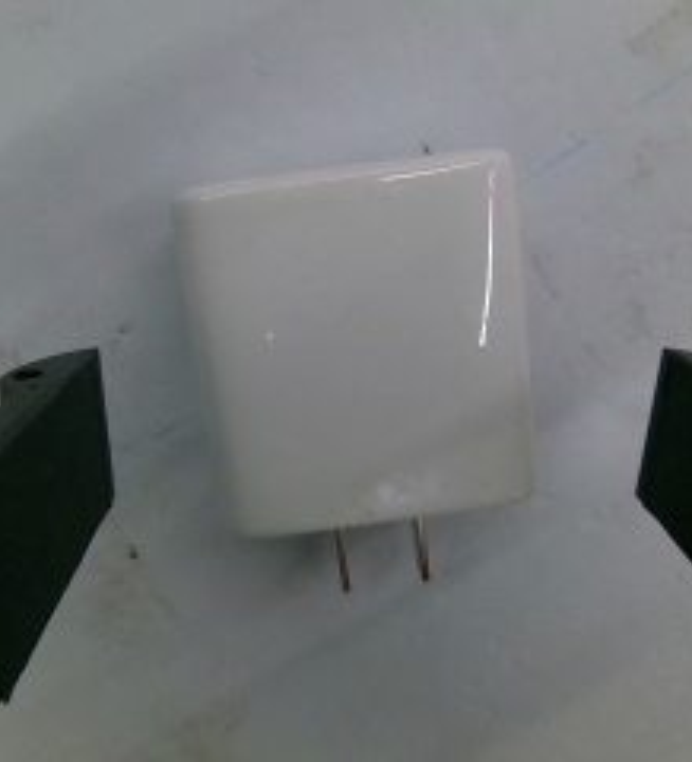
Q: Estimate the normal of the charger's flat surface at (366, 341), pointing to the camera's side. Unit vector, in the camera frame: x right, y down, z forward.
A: [0.04, 0.18, -0.98]
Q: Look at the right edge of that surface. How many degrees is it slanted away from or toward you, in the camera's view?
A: 4° away from me
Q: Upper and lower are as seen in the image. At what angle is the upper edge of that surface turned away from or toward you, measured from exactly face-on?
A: 7° toward me
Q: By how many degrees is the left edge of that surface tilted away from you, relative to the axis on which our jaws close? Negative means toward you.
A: 0
